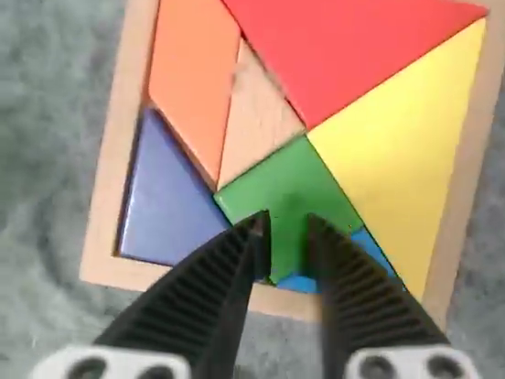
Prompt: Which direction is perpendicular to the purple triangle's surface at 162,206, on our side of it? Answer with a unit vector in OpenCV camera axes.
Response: (-0.07, 0.12, -0.99)

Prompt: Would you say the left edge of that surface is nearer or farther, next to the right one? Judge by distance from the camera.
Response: Farther.

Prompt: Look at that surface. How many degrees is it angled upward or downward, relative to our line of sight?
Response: Down by 9°.

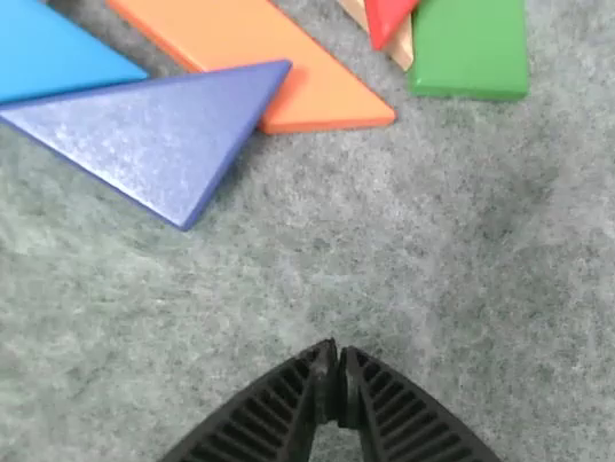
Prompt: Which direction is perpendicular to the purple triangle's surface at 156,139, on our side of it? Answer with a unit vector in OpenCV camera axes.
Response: (0.12, -0.09, -0.99)

